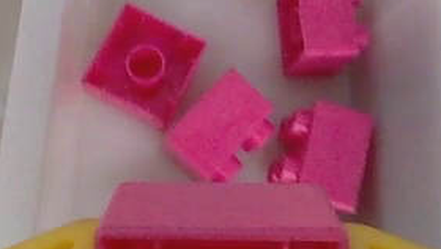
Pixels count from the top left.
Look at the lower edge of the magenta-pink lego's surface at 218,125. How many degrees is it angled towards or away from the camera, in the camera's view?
Towards by 6°.
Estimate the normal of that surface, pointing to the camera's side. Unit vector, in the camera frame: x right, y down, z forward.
(0.11, -0.11, -0.99)
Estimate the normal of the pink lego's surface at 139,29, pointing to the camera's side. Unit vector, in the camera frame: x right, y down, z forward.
(0.09, -0.04, -1.00)
